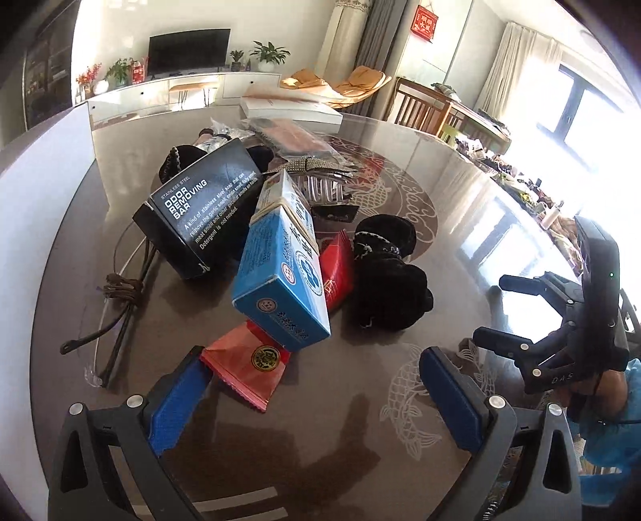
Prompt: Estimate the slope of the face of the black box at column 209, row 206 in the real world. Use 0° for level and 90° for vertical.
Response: 42°

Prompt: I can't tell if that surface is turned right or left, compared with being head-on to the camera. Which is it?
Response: right

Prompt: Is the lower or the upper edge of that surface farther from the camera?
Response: the upper edge

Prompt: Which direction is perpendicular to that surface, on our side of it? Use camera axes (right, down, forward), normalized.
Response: x=0.80, y=-0.26, z=-0.54

